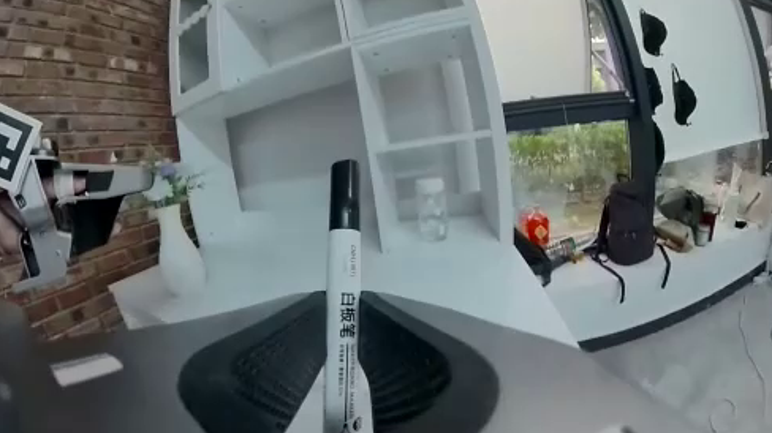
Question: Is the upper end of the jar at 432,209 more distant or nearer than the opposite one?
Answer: nearer

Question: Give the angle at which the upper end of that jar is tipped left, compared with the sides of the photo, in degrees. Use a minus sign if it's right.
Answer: 5

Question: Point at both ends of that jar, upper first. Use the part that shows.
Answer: 429,178 and 434,240

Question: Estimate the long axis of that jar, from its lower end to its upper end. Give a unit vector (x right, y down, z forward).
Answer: x=-0.11, y=-0.96, z=-0.26

